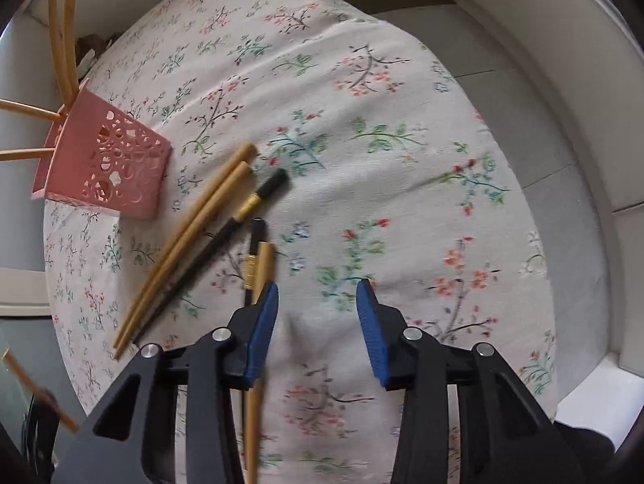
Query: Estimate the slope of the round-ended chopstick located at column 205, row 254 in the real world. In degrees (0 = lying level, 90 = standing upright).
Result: 1 degree.
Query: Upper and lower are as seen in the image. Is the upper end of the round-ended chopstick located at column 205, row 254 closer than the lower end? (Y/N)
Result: Y
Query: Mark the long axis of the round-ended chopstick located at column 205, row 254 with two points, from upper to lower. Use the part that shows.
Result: column 285, row 171 and column 134, row 342
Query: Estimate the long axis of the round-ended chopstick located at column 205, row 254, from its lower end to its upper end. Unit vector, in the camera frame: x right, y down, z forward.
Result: [0.73, -0.67, -0.13]
